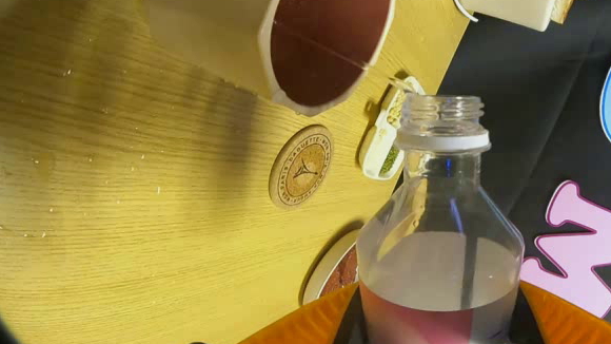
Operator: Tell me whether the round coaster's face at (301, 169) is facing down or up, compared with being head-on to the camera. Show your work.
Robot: Normal (right, down, forward): x=0.77, y=0.32, z=-0.55
Result: Down
